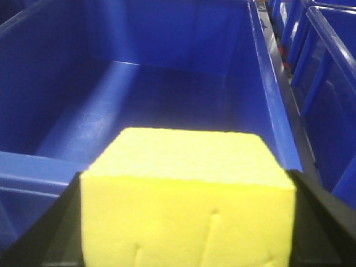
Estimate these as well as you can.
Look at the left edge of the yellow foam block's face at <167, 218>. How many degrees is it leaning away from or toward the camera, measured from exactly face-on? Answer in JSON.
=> {"direction": "away", "degrees": 6}
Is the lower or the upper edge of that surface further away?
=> Lower.
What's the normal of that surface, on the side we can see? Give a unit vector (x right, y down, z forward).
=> x=-0.05, y=0.37, z=-0.93
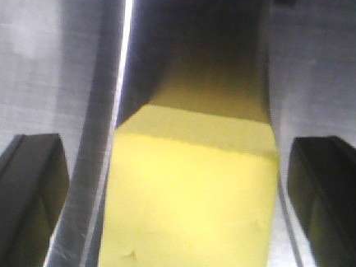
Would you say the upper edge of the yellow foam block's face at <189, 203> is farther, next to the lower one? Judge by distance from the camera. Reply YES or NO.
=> NO
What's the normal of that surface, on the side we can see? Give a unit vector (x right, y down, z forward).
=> x=-0.16, y=0.13, z=-0.98
